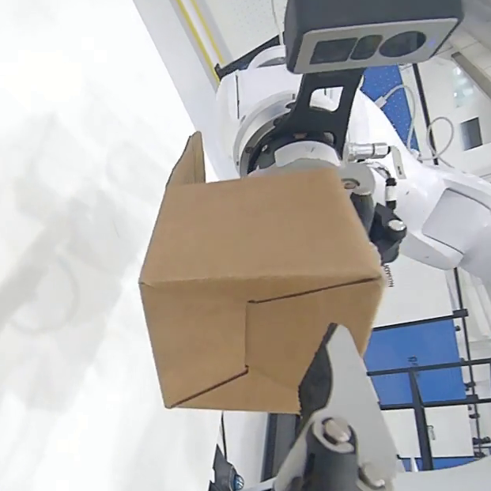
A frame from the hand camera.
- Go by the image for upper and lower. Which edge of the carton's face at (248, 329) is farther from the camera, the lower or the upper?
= lower
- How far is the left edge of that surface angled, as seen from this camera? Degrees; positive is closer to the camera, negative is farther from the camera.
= -2
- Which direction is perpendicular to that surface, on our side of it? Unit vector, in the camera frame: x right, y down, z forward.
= (-0.01, 0.53, -0.85)
